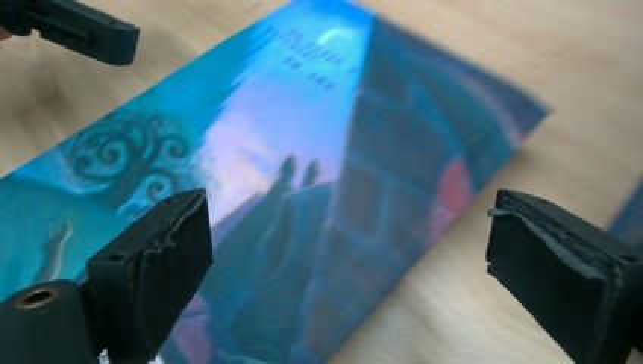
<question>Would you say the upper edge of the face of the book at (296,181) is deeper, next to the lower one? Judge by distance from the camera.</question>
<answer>yes</answer>
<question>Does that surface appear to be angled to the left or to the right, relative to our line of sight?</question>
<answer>left</answer>
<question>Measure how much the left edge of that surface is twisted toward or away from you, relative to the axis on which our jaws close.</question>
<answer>away by 6°</answer>
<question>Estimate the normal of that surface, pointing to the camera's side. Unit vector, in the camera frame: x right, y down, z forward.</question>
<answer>[-0.10, -0.38, -0.92]</answer>
